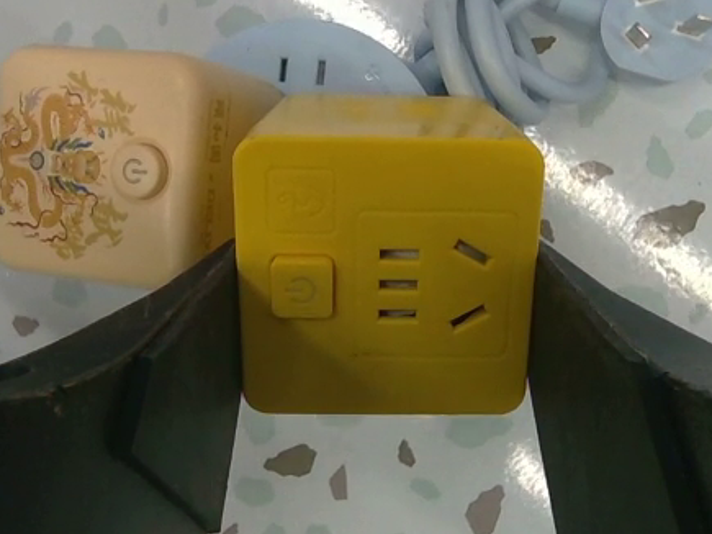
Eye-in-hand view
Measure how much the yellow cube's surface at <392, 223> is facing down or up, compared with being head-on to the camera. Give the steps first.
Normal (right, down, forward): (-0.02, 0.35, -0.94)
Result: 17° down
